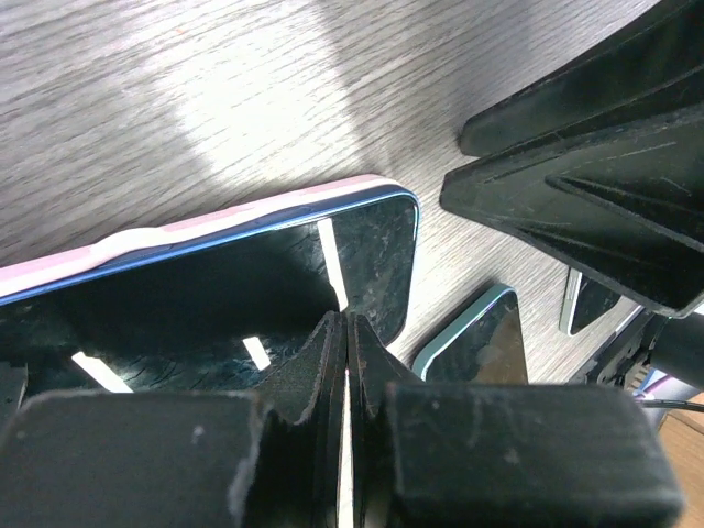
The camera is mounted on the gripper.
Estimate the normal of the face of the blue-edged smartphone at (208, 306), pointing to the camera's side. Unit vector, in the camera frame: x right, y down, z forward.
[0.55, 0.45, -0.71]
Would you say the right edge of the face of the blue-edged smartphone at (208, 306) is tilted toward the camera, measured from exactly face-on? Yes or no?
No
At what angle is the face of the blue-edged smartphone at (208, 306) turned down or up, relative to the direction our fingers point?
18° up
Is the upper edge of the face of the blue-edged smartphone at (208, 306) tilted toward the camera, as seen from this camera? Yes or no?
Yes
